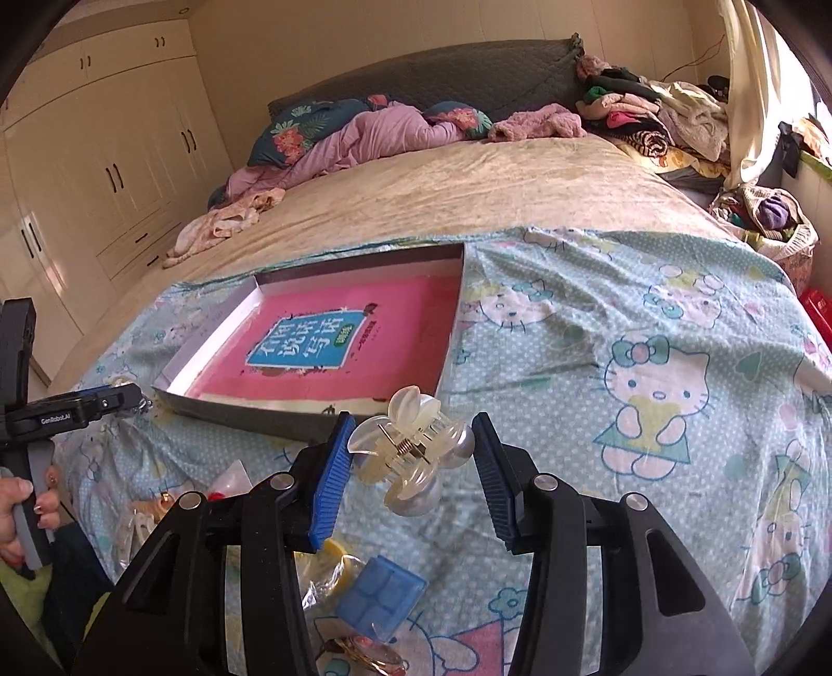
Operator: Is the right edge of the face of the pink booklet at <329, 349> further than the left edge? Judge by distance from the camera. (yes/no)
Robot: no
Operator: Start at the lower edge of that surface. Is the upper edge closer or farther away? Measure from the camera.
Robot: farther away
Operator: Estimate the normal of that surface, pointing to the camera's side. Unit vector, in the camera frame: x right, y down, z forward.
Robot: (-0.21, -0.76, -0.61)
